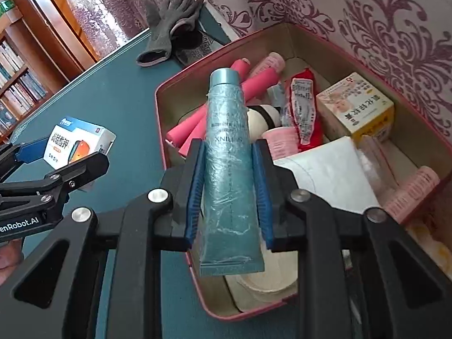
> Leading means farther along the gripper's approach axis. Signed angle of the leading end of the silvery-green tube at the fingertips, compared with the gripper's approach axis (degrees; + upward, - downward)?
28
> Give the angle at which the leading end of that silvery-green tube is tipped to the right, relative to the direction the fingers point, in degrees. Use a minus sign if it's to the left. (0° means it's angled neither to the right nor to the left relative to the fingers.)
-1
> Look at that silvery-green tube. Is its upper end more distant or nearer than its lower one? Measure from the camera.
More distant.
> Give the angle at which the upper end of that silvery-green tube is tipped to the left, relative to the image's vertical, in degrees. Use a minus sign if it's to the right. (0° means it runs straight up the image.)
1
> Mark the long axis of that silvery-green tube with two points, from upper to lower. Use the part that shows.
column 227, row 68 and column 231, row 275
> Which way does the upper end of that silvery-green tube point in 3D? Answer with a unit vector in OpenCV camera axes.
[-0.01, -0.89, 0.47]
